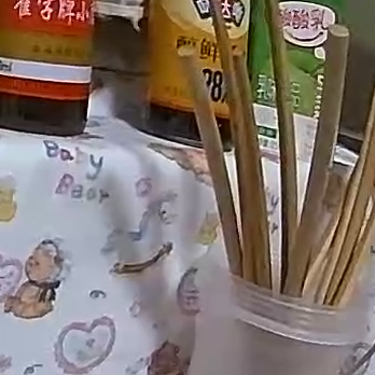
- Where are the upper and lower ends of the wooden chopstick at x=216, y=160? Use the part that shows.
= x=185, y=46 and x=236, y=276
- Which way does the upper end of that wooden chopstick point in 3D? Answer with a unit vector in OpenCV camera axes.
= (-0.20, -0.79, -0.57)
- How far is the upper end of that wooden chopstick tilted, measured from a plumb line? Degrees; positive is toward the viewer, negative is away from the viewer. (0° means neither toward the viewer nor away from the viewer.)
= 29
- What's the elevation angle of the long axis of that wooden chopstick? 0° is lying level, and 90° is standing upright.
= 56 deg
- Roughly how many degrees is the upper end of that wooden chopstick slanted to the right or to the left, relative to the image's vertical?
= 13 deg left
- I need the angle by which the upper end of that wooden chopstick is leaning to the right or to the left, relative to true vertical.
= 21 deg left
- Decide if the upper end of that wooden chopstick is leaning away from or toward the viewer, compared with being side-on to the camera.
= Toward
